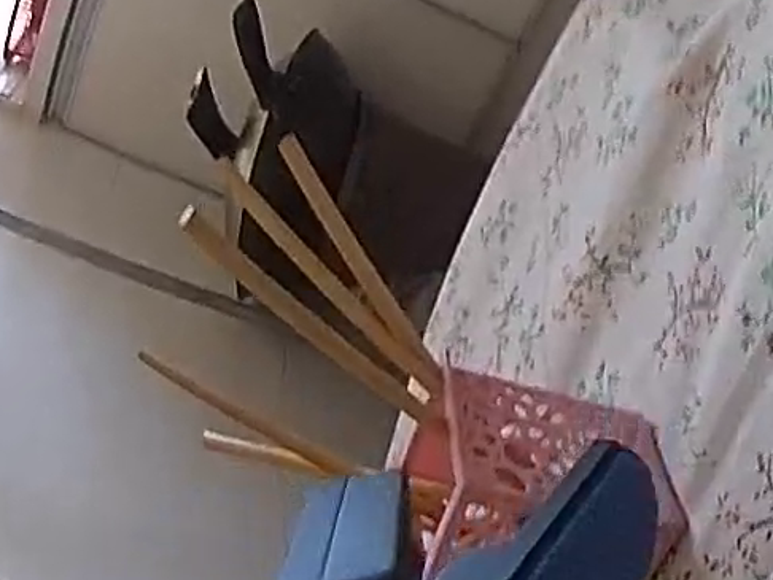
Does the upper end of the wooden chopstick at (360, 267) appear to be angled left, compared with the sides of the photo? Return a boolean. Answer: true
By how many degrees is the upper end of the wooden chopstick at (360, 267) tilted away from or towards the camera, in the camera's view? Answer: 1 degree away
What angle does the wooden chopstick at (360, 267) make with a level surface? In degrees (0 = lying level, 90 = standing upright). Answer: 50 degrees
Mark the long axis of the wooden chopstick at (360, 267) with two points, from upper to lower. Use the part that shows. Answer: (284, 138) and (446, 391)
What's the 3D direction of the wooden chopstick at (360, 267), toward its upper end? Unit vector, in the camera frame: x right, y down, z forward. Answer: (-0.58, -0.81, -0.01)
